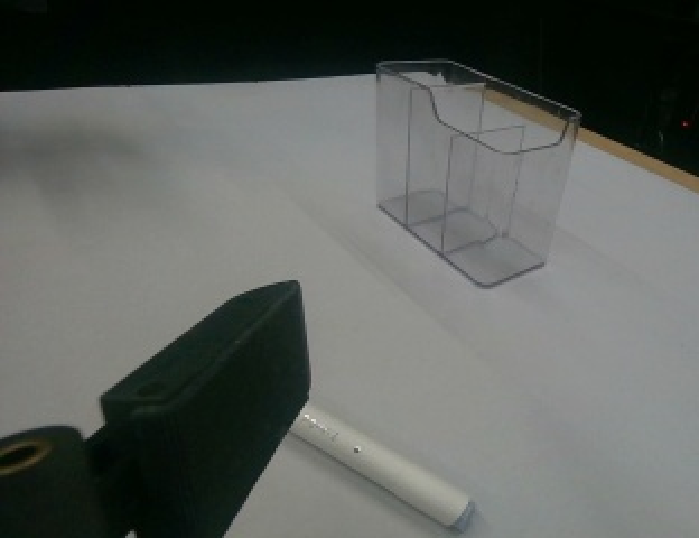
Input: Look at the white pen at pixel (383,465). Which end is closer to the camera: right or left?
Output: Right
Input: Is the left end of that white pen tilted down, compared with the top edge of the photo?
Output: No
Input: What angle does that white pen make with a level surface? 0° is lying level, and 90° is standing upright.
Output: 1 deg
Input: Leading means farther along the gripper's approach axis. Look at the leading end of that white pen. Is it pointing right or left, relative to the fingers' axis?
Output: Left
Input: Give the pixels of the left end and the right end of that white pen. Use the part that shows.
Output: (297,415) and (471,515)
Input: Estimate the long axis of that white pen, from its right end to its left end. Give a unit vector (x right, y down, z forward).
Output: [-0.78, -0.36, 0.51]
